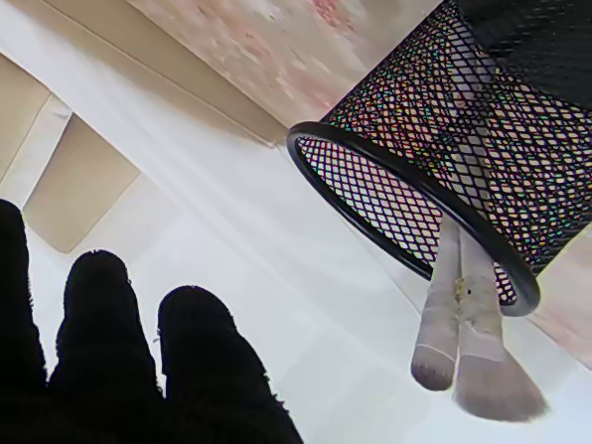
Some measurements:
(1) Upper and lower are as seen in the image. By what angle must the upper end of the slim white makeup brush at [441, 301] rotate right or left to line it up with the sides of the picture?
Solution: turn it 8 deg left
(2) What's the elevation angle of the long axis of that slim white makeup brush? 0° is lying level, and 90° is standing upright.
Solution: 56 deg
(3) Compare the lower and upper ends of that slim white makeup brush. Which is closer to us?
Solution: the lower end
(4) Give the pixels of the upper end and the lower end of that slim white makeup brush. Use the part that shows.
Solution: [452, 216] and [429, 389]
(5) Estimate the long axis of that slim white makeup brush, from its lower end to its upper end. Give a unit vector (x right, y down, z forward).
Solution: [0.25, -0.76, 0.60]
